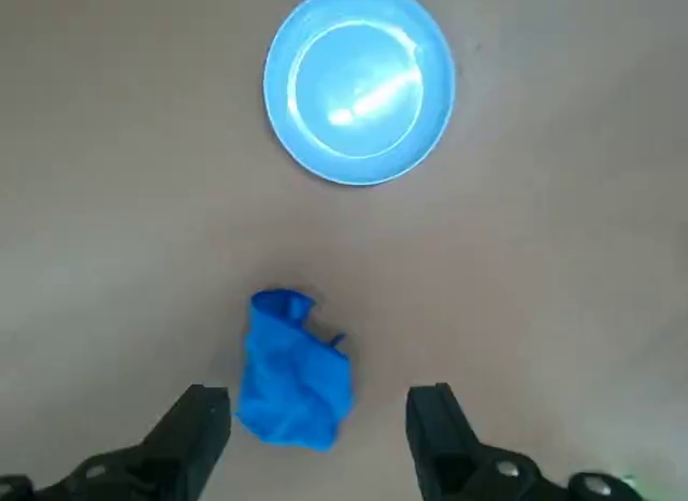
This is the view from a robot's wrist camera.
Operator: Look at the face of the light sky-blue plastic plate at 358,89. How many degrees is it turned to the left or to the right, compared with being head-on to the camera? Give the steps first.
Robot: Normal (right, down, forward): (0.04, 0.19, -0.98)
Result: To the right by 4 deg.
